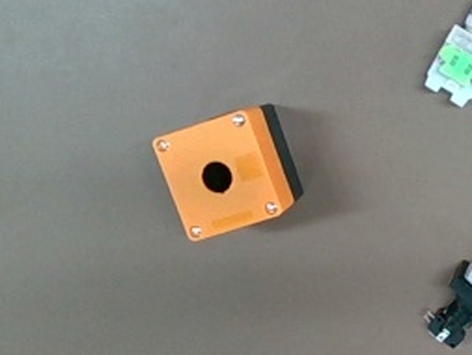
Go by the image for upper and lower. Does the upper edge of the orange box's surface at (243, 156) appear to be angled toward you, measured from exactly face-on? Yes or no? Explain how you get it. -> Normal (right, down, forward): x=-0.32, y=0.20, z=-0.93
Result: yes
